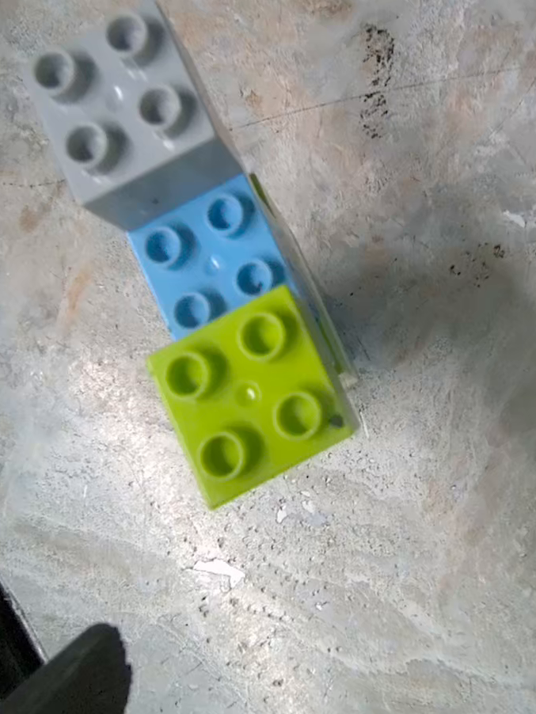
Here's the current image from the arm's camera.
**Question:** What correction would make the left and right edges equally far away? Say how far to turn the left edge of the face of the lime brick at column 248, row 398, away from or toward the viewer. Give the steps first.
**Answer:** Normal (right, down, forward): (-0.15, -0.11, -0.98)
Result: turn it toward the viewer by 11 degrees

